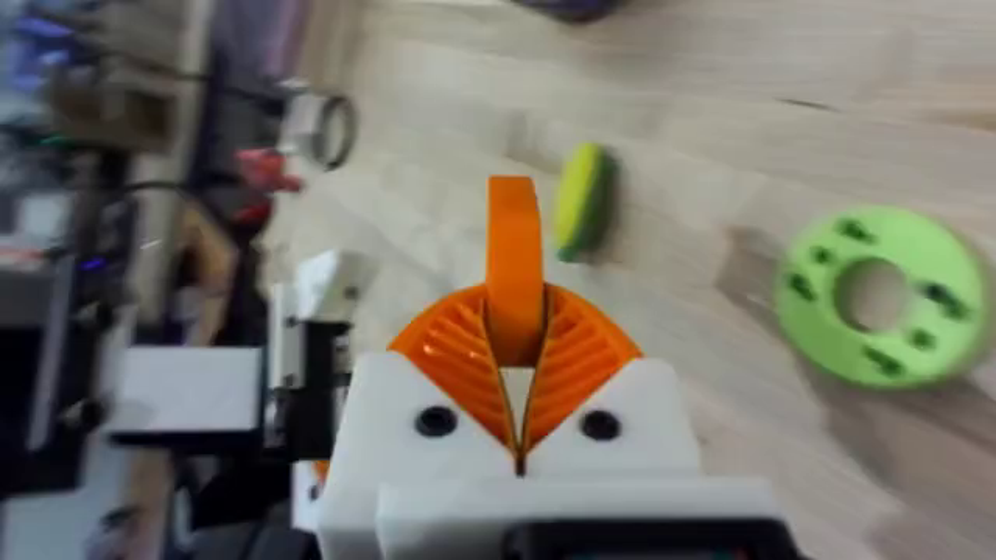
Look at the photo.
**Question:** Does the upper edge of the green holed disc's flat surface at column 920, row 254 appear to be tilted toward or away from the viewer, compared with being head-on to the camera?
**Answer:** away

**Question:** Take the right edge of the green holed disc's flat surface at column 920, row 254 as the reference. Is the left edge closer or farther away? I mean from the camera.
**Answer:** farther away

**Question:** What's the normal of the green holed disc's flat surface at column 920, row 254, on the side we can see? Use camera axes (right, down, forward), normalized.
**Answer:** [-0.75, -0.12, -0.65]

